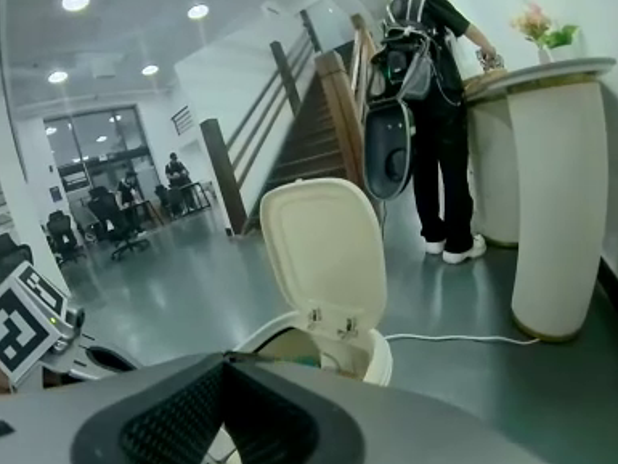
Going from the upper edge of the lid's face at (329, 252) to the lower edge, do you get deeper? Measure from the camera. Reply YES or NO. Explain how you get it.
Normal (right, down, forward): x=-0.54, y=0.38, z=-0.75
Result: YES
